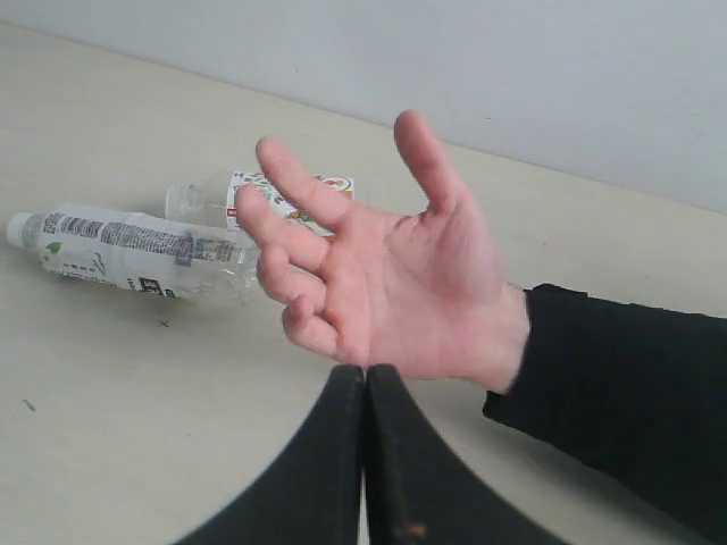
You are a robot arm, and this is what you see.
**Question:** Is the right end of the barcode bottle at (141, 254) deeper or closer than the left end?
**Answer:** Closer

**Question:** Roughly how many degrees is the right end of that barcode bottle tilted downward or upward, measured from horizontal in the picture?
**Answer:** Downward by 12 degrees

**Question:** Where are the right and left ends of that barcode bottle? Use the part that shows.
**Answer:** (256, 278) and (8, 225)

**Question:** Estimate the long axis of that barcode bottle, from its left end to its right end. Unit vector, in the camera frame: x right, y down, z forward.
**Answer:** [0.97, 0.20, -0.12]

